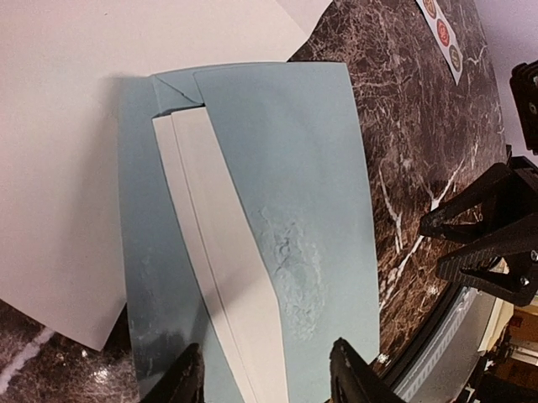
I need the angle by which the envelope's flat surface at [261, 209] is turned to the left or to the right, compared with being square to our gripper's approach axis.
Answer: To the right by 35 degrees
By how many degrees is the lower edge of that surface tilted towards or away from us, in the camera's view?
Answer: Away from us by 7 degrees
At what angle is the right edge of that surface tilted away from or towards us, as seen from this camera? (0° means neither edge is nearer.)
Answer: Away from us by 33 degrees
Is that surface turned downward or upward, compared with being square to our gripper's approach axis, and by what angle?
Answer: Upward by 18 degrees
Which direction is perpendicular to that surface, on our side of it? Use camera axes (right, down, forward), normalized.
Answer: [0.57, 0.07, -0.82]
